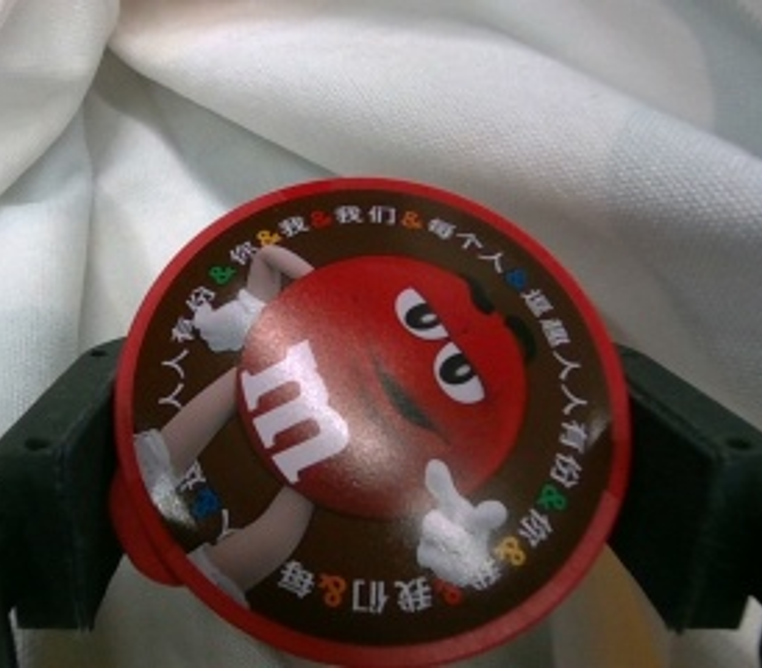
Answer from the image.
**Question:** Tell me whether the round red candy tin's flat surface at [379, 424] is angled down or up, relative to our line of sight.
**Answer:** up

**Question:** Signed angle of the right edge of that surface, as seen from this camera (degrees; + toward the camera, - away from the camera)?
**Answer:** -6

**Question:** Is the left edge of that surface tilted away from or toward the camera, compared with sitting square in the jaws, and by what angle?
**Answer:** away by 1 degree

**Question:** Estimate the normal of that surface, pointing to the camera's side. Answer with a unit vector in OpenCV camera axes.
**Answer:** x=0.10, y=-0.37, z=-0.92

